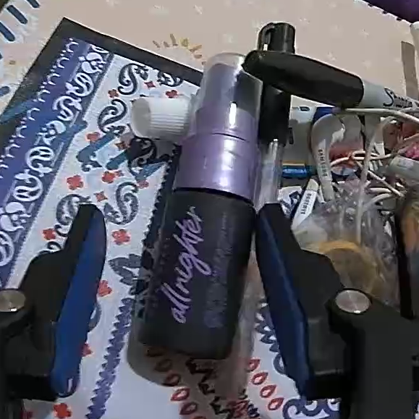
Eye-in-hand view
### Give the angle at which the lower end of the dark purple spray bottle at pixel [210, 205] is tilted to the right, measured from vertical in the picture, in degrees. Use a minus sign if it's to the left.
-9

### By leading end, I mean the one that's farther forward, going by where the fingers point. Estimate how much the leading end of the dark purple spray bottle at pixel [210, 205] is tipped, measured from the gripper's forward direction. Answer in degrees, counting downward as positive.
-42

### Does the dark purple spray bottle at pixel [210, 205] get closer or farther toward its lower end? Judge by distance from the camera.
closer

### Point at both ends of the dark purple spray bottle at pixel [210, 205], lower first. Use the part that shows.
[184, 355] and [233, 53]

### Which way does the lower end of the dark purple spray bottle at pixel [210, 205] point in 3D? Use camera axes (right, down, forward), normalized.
[-0.15, 0.93, -0.34]

